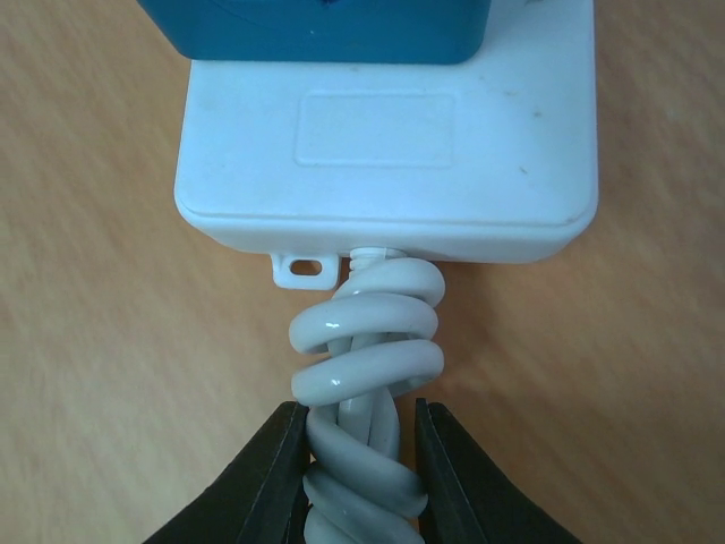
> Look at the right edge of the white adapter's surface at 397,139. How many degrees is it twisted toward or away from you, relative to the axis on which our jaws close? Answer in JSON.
{"direction": "toward", "degrees": 6}
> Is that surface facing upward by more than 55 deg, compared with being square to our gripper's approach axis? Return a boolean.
False
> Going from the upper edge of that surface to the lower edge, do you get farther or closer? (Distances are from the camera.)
Closer.
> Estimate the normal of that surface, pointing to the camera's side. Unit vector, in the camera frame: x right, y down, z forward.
x=-0.11, y=-0.12, z=-0.99
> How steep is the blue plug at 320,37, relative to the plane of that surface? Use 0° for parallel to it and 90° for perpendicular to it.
1 deg.
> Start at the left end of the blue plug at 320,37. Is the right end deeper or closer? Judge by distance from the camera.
Closer.
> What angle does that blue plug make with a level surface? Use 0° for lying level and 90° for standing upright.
1 deg.
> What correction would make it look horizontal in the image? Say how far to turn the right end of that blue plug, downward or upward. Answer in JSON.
{"turn": "none", "degrees": 0}
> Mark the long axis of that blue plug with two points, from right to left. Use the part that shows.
486,37 and 146,39
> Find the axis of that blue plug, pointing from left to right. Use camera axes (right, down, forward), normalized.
x=0.99, y=0.07, z=-0.14
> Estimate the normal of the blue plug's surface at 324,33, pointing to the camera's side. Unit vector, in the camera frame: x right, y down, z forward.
x=-0.09, y=0.99, z=-0.14
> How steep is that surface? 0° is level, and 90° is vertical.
89 deg.
